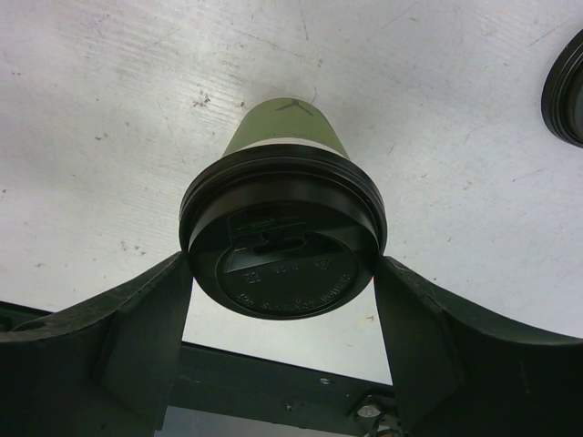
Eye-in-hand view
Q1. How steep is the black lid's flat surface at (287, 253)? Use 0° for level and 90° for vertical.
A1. 7 deg

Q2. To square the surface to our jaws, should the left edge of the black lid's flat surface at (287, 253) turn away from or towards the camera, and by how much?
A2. turn it 2 deg away from the camera

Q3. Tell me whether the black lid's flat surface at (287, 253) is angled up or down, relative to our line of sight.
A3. down

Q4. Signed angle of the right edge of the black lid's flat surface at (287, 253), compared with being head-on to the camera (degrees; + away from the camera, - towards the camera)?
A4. 2

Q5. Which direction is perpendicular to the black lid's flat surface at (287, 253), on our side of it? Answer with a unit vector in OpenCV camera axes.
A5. (0.04, 0.68, -0.74)

